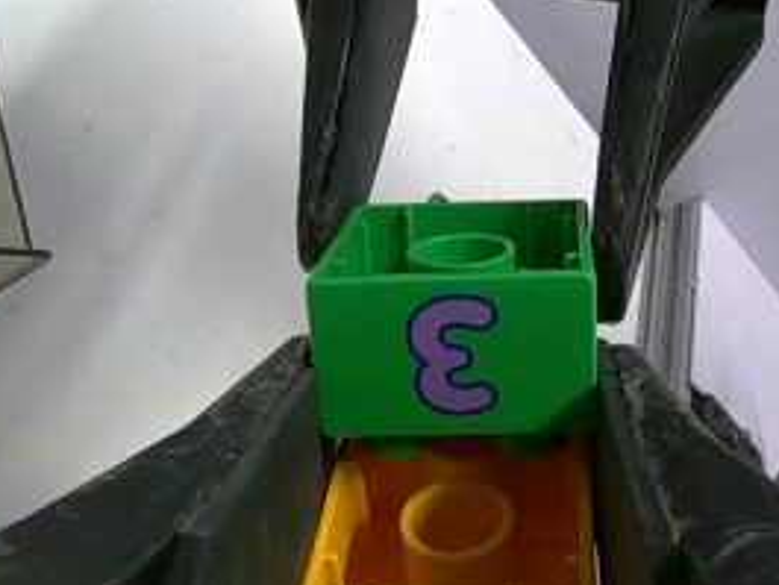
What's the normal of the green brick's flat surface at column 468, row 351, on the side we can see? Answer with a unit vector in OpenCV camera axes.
(-0.13, 0.32, -0.94)
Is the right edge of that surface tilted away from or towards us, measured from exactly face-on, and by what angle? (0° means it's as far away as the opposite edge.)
Towards by 4°.
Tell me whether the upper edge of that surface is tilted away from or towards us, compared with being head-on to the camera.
Towards.
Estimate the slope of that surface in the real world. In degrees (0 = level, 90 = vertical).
71°.
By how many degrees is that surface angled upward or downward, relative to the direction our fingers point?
Up by 35°.
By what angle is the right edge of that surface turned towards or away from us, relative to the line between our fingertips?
Towards by 2°.
